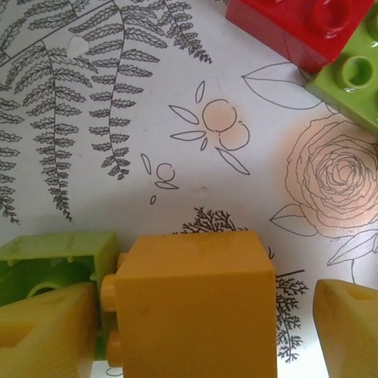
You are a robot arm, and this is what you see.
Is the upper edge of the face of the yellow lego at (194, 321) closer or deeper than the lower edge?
Closer
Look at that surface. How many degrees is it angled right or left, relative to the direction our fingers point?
1° left
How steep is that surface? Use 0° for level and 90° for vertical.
2°
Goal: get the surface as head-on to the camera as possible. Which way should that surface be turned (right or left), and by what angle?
Turn it 3° right
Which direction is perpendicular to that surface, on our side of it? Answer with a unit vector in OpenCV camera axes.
(-0.07, 0.15, -0.99)
